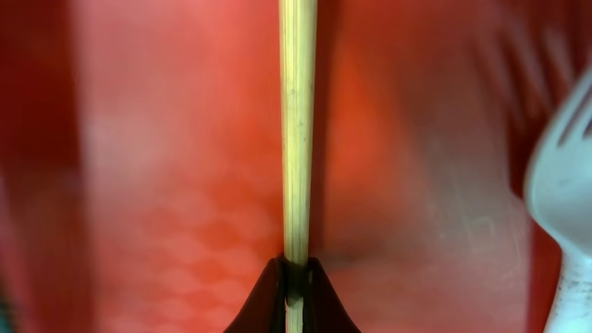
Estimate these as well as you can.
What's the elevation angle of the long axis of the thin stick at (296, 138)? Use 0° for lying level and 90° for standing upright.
2 degrees
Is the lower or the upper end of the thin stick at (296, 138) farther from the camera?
lower
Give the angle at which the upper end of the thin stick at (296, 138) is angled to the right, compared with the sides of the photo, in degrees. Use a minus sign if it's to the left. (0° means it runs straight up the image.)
1
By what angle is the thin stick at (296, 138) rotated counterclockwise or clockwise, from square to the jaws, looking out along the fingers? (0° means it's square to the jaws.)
0 degrees
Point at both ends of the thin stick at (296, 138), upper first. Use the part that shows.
(298, 0) and (295, 265)
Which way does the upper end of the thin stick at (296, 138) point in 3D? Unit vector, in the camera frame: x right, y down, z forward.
[0.01, -0.88, -0.47]
